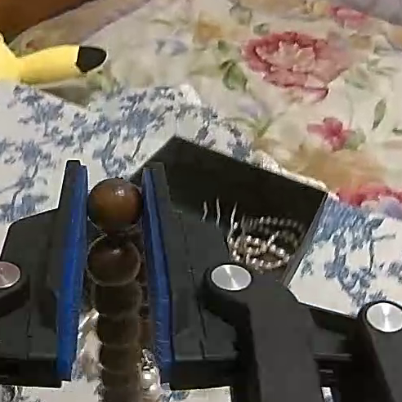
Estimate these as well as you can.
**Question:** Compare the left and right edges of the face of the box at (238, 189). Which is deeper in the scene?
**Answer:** Left.

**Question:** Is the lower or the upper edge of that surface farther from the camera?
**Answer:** Lower.

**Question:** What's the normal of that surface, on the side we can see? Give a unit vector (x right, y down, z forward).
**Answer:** x=-0.44, y=0.49, z=-0.75

